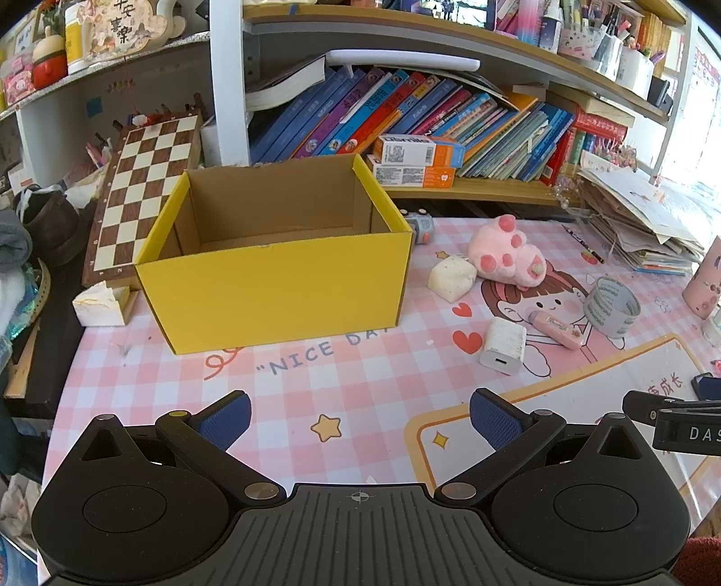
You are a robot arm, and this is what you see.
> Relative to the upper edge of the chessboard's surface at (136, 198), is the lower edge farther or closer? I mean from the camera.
closer
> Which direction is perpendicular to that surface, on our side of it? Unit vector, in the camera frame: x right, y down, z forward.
(0.14, -0.33, -0.93)
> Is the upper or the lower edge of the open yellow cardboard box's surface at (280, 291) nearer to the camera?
the upper edge
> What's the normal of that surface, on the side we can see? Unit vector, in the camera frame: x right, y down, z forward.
(0.23, 0.67, -0.71)
